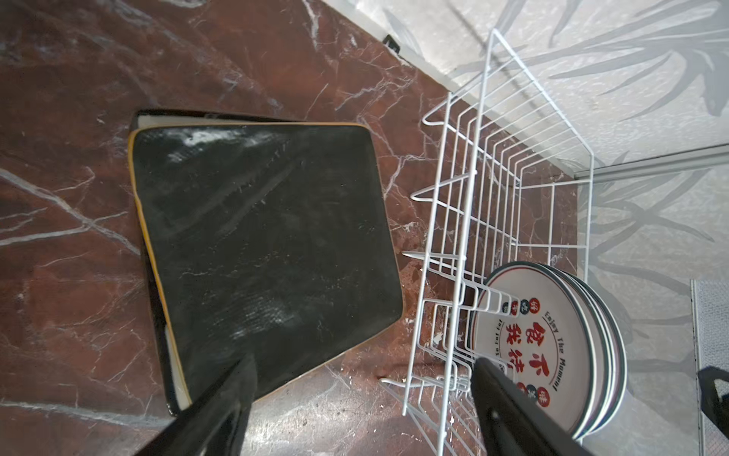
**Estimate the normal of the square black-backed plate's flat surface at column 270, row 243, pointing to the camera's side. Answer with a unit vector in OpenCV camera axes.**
(0.56, -0.01, -0.83)

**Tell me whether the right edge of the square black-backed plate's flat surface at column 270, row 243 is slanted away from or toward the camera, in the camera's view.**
away

